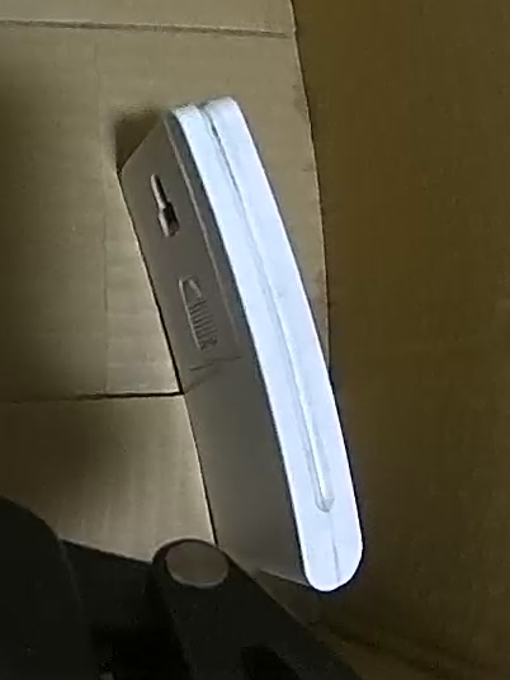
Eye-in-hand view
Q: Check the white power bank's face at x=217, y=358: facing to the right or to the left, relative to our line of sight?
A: left
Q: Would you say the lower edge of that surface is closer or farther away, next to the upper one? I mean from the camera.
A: farther away
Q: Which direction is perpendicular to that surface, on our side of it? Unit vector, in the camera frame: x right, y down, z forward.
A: x=-0.83, y=0.30, z=-0.47
